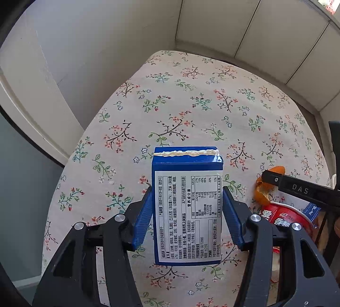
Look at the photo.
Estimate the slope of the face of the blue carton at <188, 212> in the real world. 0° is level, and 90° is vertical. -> 13°
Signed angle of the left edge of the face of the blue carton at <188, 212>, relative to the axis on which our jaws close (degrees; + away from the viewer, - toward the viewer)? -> -2
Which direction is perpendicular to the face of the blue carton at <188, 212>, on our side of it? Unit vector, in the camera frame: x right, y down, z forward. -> (-0.07, -0.22, -0.97)
